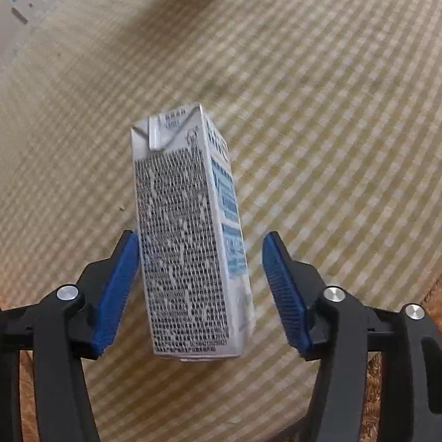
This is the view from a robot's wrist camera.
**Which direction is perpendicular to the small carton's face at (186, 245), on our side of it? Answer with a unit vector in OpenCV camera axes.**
(-0.24, -0.09, -0.97)

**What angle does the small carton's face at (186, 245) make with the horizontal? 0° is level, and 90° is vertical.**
2 degrees

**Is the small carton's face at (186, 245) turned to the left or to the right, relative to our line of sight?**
left

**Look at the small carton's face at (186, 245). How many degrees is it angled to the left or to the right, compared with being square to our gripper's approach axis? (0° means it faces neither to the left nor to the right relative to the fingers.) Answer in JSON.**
{"direction": "left", "degrees": 21}

